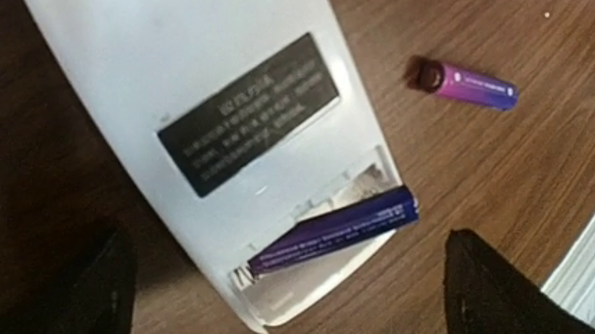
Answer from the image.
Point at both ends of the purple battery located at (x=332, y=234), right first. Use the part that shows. (x=414, y=198) and (x=248, y=265)
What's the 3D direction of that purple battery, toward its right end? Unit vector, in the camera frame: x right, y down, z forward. [0.93, -0.36, 0.11]
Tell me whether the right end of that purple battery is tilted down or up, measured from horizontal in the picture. up
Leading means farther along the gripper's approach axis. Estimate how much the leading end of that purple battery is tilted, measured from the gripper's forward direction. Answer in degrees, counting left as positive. -72
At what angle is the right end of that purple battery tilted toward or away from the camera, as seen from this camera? away by 7 degrees
